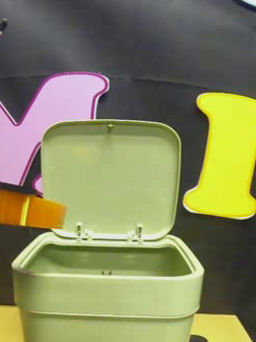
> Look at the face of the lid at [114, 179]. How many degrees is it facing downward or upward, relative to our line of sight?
downward by 9°
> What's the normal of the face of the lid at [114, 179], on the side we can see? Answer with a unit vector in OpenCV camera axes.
x=0.01, y=0.13, z=-0.99
